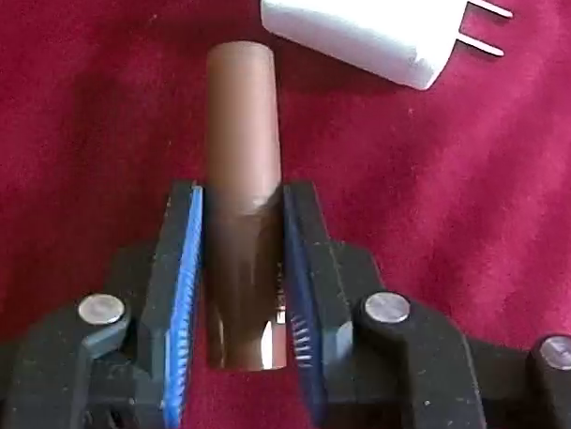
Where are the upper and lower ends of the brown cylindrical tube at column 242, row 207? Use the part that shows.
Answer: column 239, row 41 and column 244, row 371
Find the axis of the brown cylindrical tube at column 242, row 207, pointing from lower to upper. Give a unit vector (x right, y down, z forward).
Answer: [-0.04, -0.98, 0.19]
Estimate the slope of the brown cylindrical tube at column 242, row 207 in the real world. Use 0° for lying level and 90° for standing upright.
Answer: 2 degrees.
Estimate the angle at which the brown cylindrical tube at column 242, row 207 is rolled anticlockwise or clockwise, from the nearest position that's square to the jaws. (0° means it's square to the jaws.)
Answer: 1 degree anticlockwise.
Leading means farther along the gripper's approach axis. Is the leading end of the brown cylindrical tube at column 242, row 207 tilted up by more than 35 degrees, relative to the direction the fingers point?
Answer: Yes.
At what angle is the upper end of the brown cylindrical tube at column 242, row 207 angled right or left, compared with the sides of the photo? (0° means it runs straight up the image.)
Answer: 1 degree left.
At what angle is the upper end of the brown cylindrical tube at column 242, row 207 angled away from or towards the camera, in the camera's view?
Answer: 13 degrees away from the camera.
